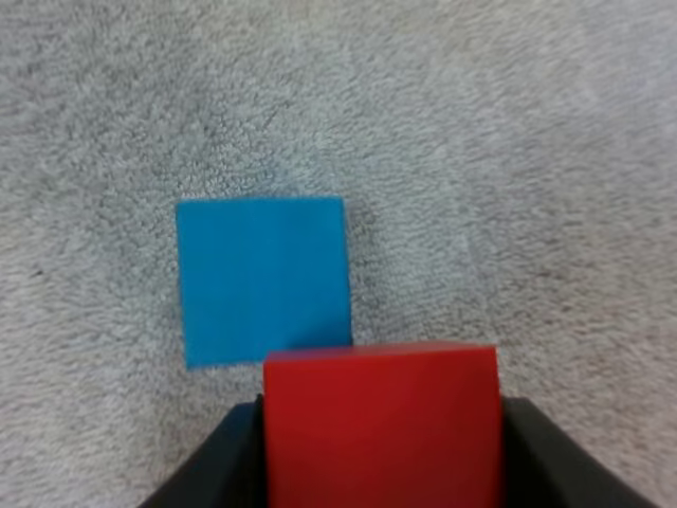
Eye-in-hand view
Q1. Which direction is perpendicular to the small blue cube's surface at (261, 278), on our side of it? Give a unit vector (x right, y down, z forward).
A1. x=0.16, y=-0.28, z=-0.95

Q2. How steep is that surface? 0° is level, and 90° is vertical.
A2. 11°

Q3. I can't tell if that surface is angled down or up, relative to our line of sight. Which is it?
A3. up

